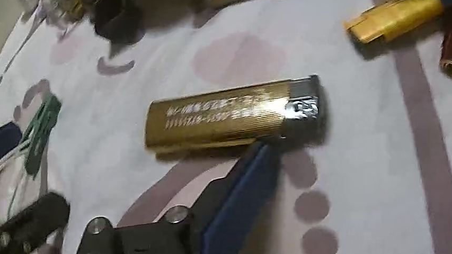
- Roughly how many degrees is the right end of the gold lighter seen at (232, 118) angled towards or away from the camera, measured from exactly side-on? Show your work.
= Ends: right (323, 102); left (143, 131)
Axis, left to right (right, down, forward): x=0.90, y=-0.15, z=-0.42
Result: 25 deg towards.
